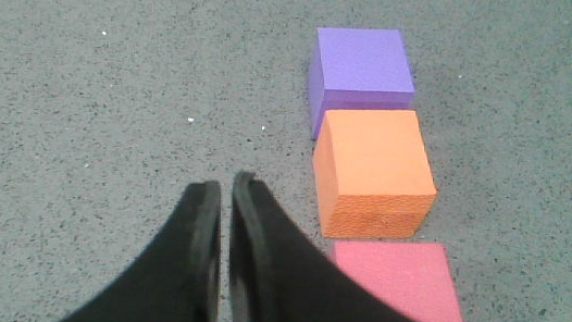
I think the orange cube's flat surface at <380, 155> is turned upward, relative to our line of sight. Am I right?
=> yes
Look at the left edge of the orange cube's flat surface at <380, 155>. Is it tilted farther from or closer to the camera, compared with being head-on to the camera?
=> closer
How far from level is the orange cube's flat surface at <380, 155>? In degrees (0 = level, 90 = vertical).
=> 1 deg
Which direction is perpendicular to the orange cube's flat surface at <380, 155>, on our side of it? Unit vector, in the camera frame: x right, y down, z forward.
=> (0.09, -0.54, -0.84)
